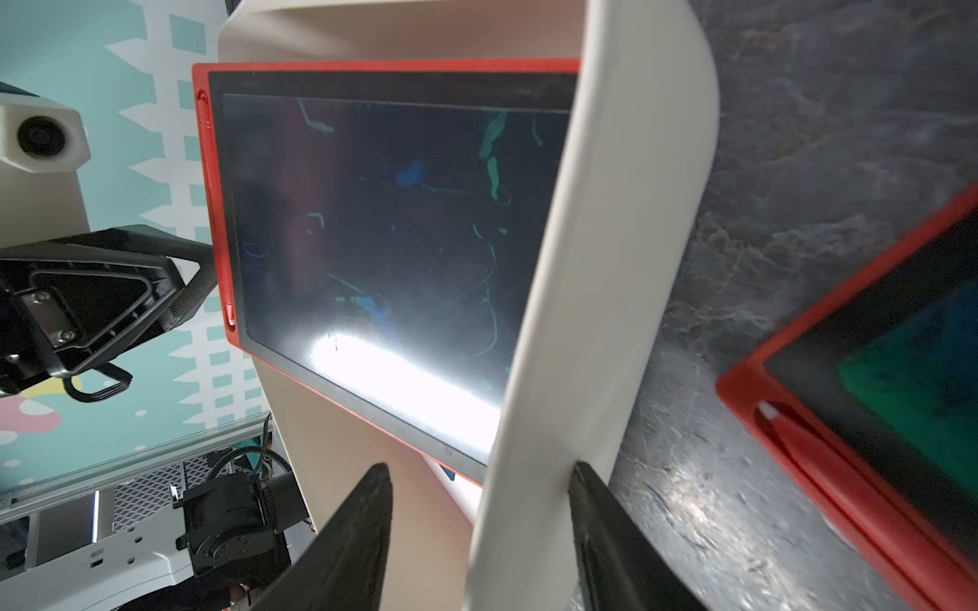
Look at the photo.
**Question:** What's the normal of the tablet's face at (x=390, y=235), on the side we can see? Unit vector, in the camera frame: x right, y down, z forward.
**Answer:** x=-0.47, y=0.19, z=-0.86

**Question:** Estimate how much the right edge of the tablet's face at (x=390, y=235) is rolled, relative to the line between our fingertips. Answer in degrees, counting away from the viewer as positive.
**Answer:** -29

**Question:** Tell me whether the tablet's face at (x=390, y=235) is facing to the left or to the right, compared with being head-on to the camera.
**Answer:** To the left

